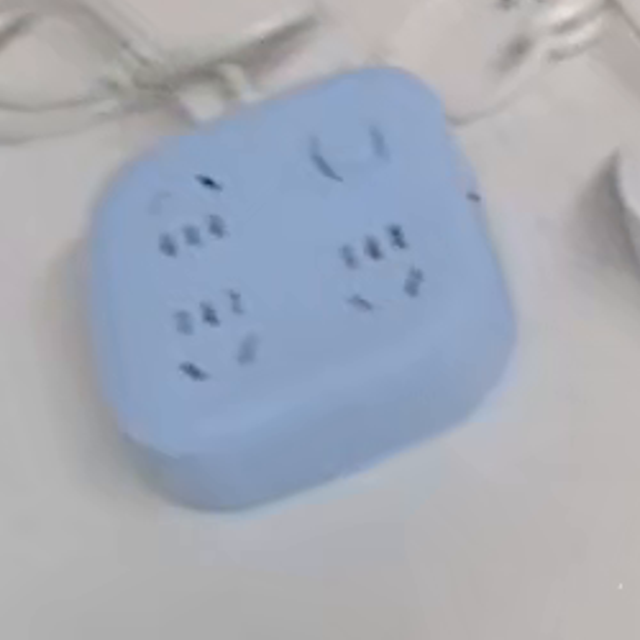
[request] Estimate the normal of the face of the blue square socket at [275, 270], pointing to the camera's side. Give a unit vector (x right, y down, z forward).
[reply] [-0.29, -0.56, -0.77]
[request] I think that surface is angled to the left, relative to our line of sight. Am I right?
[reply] Yes
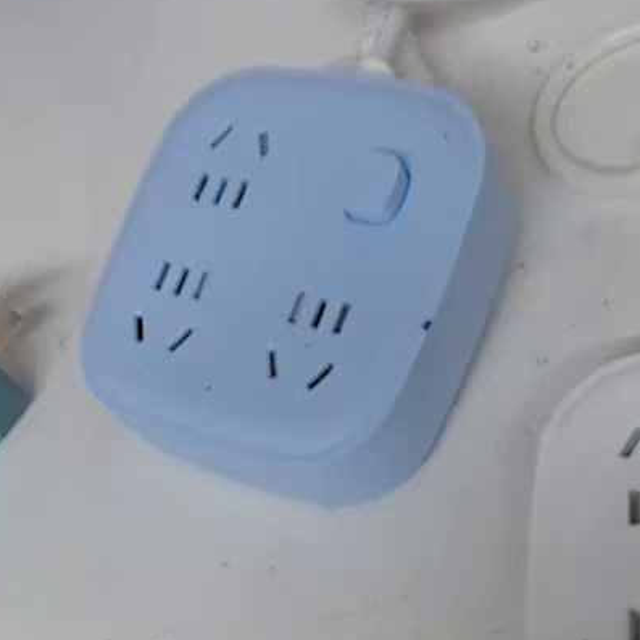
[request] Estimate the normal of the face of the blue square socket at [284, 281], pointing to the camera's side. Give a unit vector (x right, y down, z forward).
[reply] [-0.39, -0.47, -0.80]
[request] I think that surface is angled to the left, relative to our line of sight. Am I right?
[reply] Yes
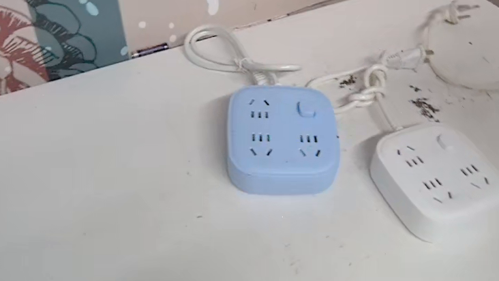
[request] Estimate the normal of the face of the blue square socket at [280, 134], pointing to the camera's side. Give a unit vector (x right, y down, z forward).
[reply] [0.07, -0.62, -0.78]
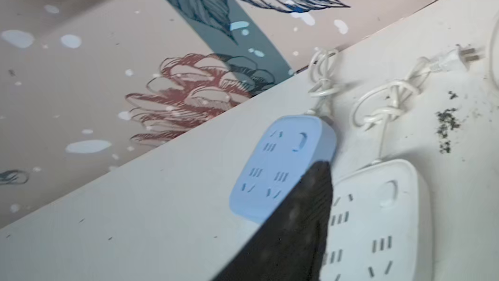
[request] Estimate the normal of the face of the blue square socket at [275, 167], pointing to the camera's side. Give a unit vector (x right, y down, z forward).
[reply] [-0.71, -0.49, -0.50]
